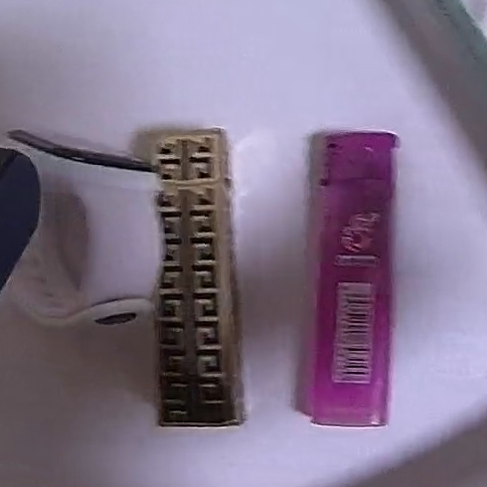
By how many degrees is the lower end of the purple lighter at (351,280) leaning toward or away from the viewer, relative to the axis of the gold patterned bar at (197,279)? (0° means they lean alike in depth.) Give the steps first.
Ends: lower (348,427); upper (351,131)
Axis, upper to lower (right, down, forward): [-0.07, 0.98, -0.18]
Other ends: lower (207,428); upper (191,129)
Other axis, upper to lower: [0.06, 0.98, -0.17]
Result: toward the viewer by 2 deg
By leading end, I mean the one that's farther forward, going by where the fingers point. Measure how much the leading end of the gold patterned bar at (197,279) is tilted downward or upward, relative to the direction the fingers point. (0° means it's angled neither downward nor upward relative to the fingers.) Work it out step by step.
Ends: upper (191,129); lower (207,428)
Axis, lower to upper (right, down, forward): [-0.06, -0.98, 0.17]
Fingers: [0.06, -0.64, 0.76]
Result: upward by 40 deg
